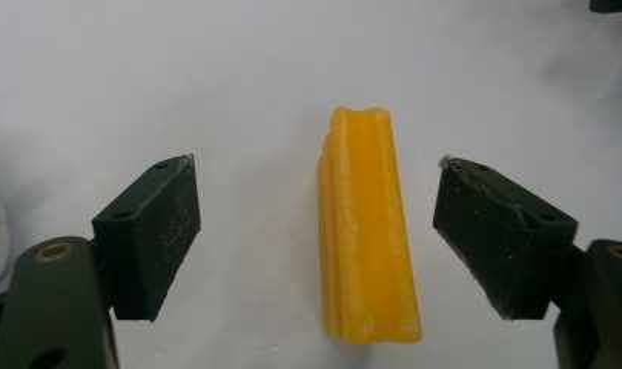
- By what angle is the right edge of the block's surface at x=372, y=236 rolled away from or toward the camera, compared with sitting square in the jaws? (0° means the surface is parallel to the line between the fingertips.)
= 1° away
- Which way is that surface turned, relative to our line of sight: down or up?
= up
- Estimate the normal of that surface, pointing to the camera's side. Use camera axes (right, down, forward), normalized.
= (0.06, -0.39, -0.92)
